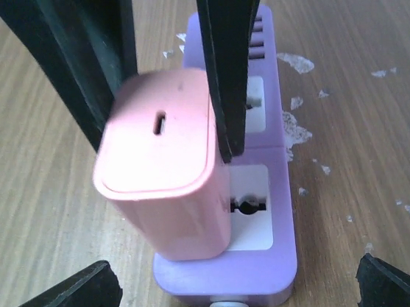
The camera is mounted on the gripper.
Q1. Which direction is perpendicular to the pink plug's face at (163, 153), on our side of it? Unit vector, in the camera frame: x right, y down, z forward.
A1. x=-0.16, y=-0.60, z=-0.79

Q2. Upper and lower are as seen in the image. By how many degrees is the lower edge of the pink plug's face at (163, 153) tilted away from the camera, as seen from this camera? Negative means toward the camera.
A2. -38

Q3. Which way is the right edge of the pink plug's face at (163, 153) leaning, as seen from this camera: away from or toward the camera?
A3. Toward the camera

